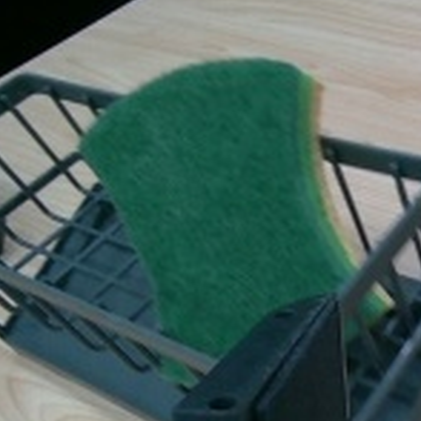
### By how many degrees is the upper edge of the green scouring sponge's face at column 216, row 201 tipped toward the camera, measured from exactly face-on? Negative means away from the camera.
-6

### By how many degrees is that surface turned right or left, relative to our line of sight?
30° left

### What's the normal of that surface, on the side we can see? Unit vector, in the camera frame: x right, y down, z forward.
x=-0.51, y=-0.07, z=-0.86

